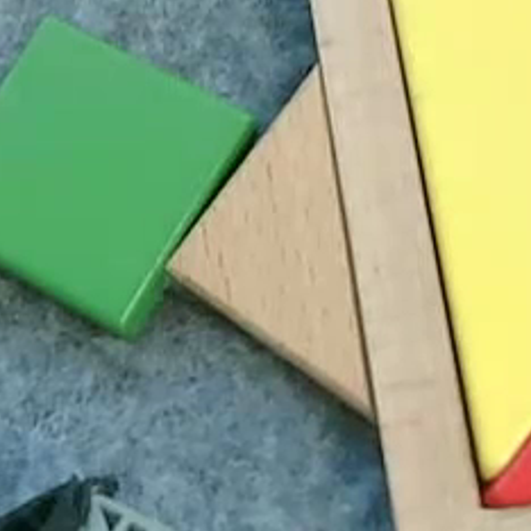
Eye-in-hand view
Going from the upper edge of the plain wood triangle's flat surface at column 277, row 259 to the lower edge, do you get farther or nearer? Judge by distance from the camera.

nearer

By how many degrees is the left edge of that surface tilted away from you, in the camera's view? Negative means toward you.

3

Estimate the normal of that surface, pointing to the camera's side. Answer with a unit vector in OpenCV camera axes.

x=-0.07, y=-0.25, z=-0.97

